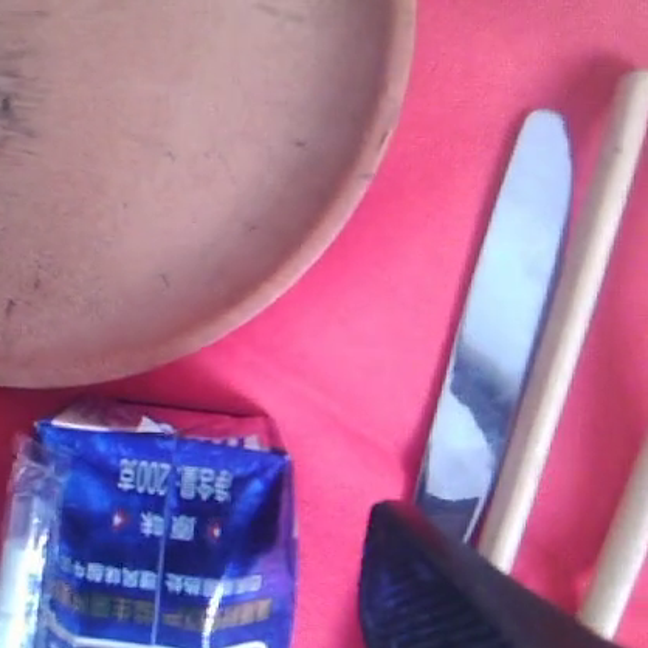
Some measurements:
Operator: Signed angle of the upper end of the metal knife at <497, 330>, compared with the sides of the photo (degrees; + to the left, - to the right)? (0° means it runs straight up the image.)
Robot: -15
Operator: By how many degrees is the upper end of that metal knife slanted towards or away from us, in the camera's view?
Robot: 3° away
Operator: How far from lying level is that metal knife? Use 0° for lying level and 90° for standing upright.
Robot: 1°
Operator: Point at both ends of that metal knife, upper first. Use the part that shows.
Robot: <558, 111> and <441, 533>
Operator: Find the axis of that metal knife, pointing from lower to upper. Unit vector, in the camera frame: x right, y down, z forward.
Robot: x=0.24, y=-0.97, z=0.00
